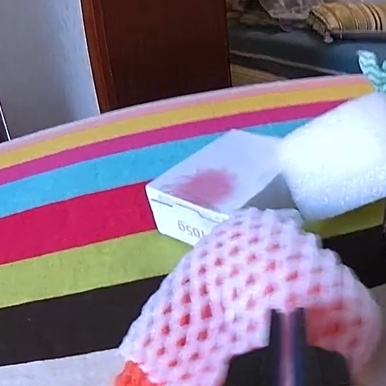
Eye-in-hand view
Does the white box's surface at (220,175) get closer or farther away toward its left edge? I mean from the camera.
Farther away
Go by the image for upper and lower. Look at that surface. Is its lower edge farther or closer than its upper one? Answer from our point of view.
Closer
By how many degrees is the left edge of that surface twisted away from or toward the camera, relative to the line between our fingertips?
3° away
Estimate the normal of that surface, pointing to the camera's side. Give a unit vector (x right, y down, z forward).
[-0.18, -0.83, -0.54]
